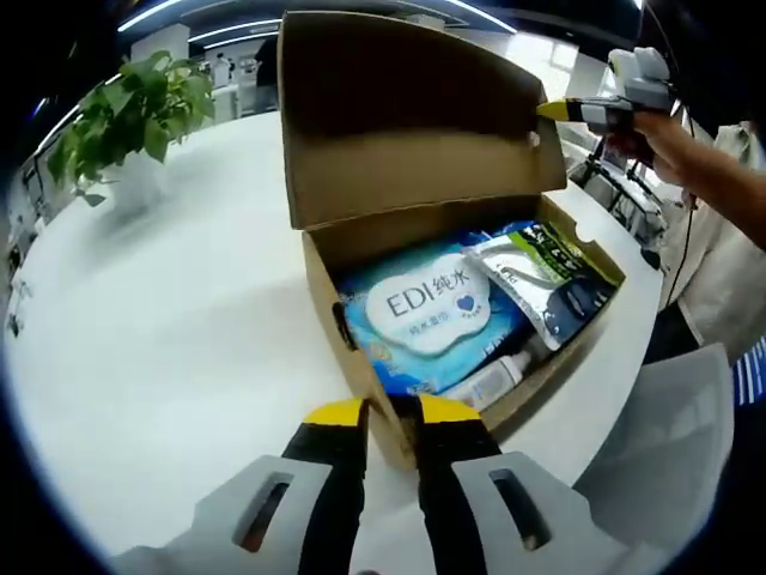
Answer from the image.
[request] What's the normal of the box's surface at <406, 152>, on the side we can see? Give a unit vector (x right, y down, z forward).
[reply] x=0.41, y=0.31, z=-0.86
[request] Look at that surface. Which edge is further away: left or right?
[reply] Right
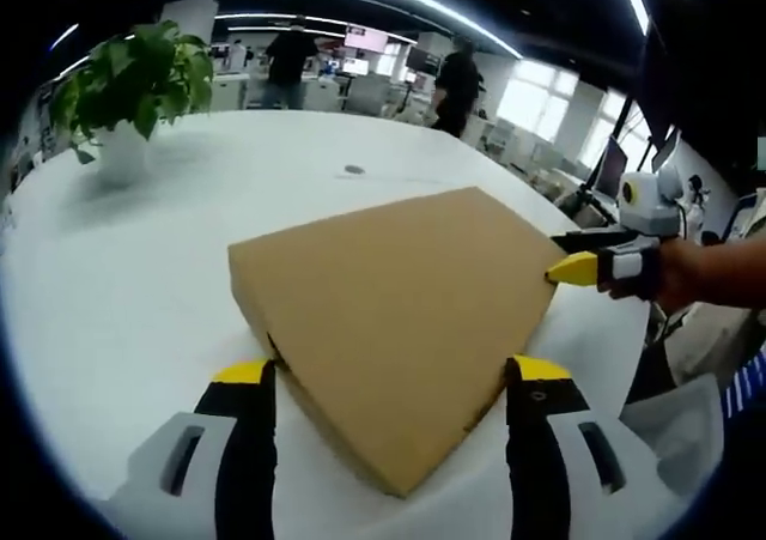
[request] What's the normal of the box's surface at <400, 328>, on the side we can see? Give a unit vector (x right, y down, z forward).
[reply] x=0.23, y=-0.69, z=-0.68
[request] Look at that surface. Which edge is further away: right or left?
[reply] Right
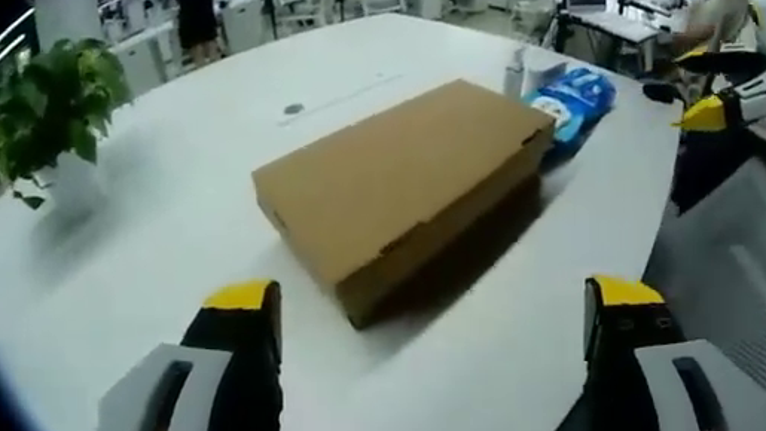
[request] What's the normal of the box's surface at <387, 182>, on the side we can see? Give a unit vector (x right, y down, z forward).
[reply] x=-0.09, y=-0.66, z=-0.75
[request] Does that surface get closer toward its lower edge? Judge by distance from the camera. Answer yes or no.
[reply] Yes
